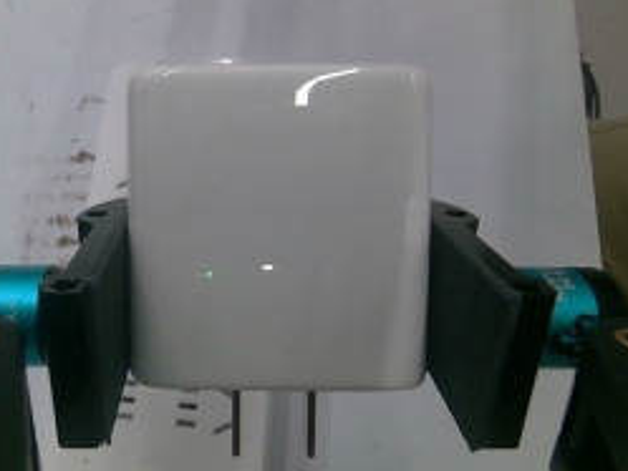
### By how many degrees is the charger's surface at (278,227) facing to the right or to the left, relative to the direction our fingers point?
4° to the left.

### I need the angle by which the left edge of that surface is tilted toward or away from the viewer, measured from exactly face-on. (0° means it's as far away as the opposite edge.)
2° toward the viewer.

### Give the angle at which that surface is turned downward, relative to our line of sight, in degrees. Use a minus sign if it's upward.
7

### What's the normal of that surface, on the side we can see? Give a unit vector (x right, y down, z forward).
x=0.10, y=0.13, z=-0.99

